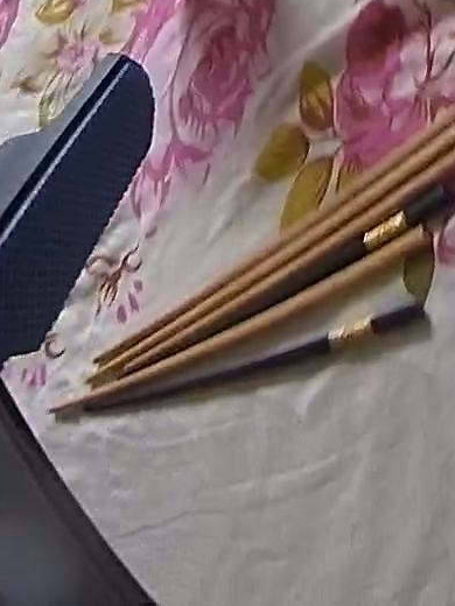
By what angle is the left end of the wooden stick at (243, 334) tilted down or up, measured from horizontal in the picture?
26 degrees down

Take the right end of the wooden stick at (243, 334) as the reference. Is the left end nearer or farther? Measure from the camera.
farther

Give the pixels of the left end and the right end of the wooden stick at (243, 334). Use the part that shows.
(52, 414) and (427, 234)

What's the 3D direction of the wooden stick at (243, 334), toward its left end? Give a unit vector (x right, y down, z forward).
(-0.73, 0.42, 0.53)

